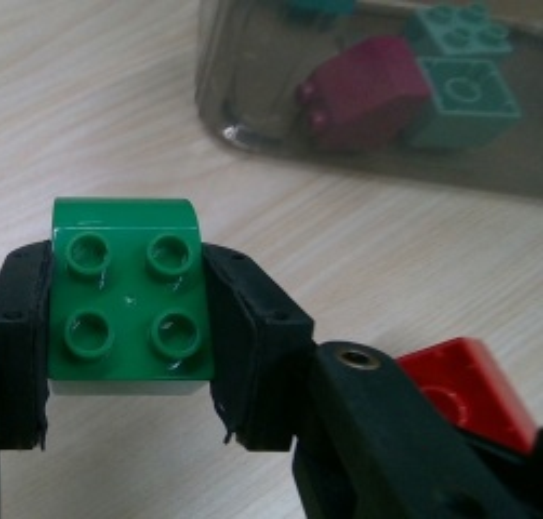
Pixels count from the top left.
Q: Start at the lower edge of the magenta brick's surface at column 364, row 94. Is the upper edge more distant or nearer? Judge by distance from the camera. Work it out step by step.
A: Normal (right, down, forward): x=-0.06, y=0.90, z=-0.43
Result: nearer
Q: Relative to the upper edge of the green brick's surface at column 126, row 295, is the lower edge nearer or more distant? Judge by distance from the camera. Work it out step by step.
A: Normal (right, down, forward): x=0.34, y=-0.42, z=-0.84
Result: nearer
